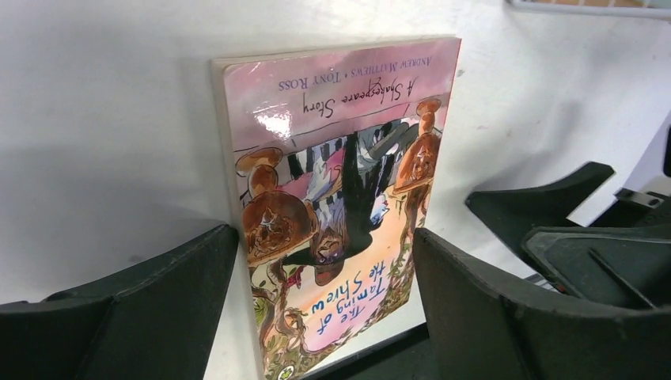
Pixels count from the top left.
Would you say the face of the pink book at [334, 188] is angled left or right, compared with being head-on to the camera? Right.
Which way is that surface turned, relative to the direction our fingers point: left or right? Right.
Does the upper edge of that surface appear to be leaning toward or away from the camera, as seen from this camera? Toward.
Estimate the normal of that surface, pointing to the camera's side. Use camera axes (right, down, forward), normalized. (0.61, 0.42, -0.67)
